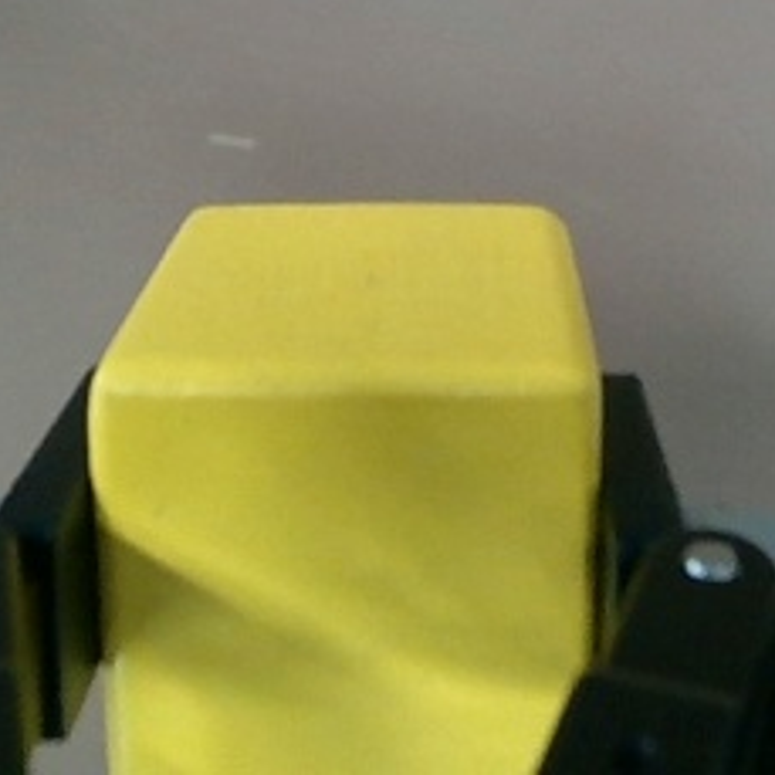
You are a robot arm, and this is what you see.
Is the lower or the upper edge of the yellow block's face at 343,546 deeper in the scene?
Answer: The lower edge.
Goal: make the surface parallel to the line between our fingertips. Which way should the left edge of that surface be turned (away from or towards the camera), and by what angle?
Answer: Turn it 1 degree away from the camera.
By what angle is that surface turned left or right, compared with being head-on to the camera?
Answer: 3 degrees left.
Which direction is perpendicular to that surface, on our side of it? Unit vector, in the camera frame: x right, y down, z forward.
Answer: (-0.02, 0.41, -0.91)
